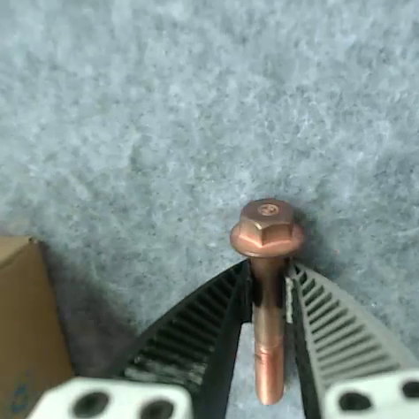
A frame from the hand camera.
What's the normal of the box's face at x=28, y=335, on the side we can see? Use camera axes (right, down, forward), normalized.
x=0.98, y=0.00, z=-0.20

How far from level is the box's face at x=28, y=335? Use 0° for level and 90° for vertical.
89 degrees

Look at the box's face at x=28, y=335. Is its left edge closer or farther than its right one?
closer

